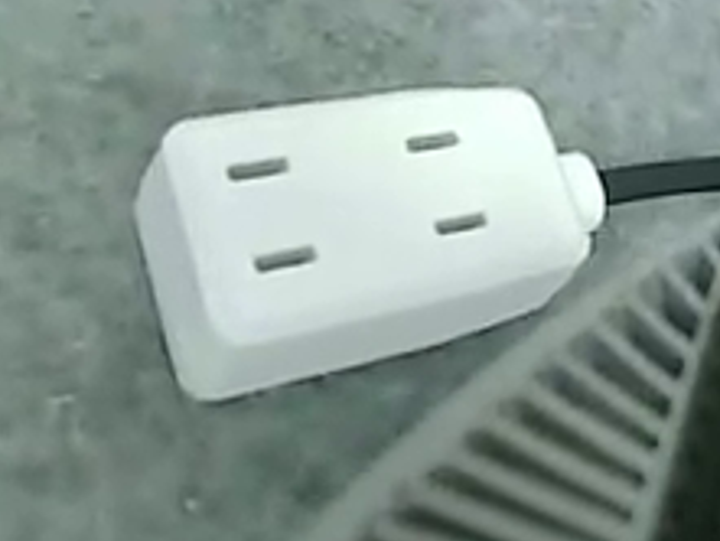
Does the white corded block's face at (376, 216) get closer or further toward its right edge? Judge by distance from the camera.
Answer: further
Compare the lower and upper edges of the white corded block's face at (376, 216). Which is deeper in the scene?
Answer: the upper edge
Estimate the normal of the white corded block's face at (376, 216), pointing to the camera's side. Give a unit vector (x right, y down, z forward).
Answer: x=0.26, y=-0.38, z=-0.89
